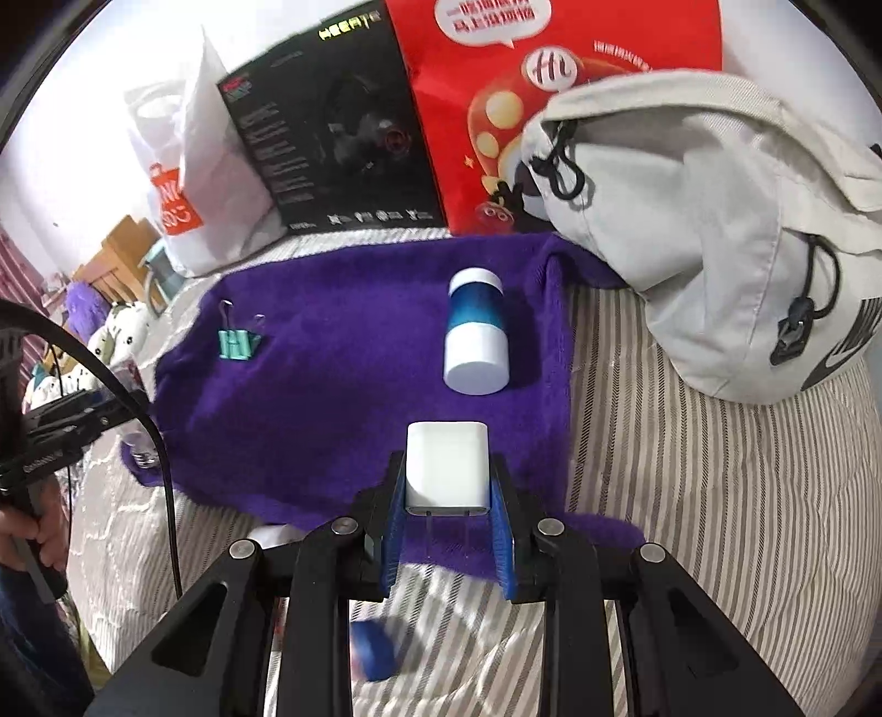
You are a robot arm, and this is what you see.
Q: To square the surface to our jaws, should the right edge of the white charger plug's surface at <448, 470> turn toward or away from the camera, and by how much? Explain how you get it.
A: Normal (right, down, forward): [-0.04, -0.50, -0.87]
Line between the fingertips: [1.00, 0.00, -0.02]
Result: turn it 2° away from the camera
